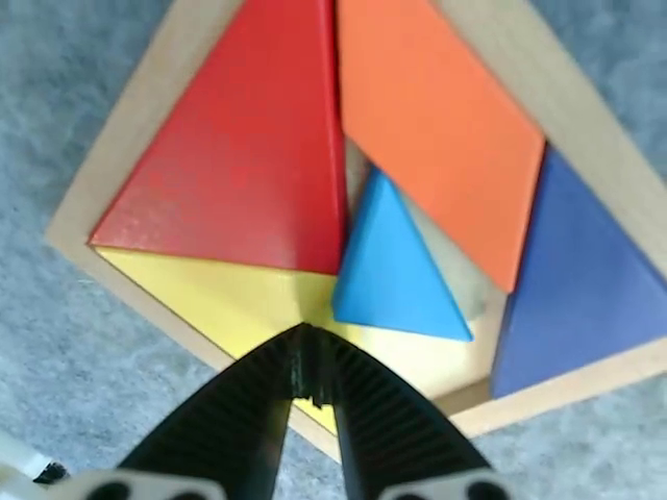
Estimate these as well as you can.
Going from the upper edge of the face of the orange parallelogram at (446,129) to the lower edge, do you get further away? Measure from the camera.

Yes.

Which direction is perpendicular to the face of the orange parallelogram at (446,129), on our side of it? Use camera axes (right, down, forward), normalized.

(-0.23, 0.54, -0.81)

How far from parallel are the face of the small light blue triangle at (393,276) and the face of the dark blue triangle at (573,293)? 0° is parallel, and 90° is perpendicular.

9 degrees.

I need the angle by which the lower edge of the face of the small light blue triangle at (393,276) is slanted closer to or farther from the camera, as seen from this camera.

36 degrees farther from the camera.

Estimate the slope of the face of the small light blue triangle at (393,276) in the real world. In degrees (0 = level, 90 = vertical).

9 degrees.

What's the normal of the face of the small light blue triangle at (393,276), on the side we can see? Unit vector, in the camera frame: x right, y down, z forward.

(-0.11, 0.54, -0.83)

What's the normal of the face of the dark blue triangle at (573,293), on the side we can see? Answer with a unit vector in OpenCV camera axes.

(-0.25, 0.56, -0.79)

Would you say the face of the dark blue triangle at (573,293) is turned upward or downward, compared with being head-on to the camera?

Downward.

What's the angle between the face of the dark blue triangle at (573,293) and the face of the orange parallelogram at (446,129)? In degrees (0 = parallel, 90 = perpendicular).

2 degrees.

